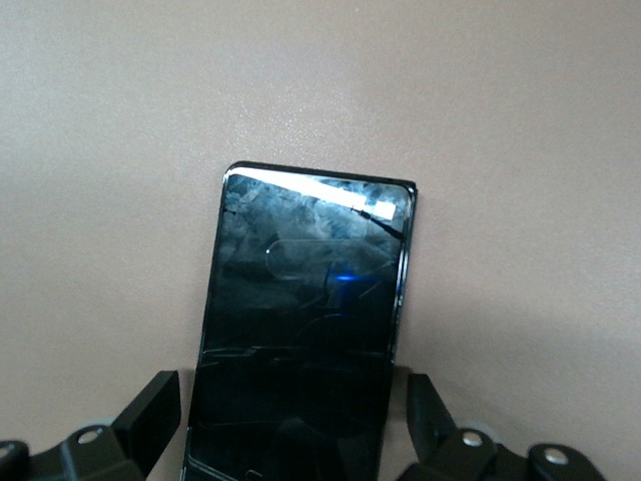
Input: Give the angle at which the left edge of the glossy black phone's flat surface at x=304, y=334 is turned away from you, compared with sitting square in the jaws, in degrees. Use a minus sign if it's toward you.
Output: 6
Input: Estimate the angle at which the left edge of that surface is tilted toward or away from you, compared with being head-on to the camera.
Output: Away by 8°
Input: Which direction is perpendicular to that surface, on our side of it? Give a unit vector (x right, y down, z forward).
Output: [-0.09, -0.03, -1.00]
